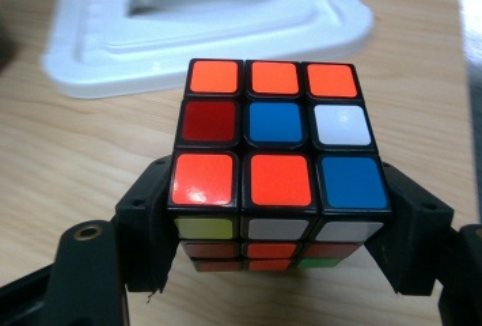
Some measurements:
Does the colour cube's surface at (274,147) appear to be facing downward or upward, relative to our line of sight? up
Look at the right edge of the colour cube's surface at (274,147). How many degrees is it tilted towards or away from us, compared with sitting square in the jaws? 0 degrees
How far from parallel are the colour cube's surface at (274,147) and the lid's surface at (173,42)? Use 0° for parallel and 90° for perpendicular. 2 degrees
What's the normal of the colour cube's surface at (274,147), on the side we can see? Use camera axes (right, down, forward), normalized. (0.01, -0.51, -0.86)
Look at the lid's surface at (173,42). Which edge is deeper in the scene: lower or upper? upper
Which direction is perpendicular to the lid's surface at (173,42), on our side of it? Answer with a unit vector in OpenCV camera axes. (-0.01, -0.53, -0.85)
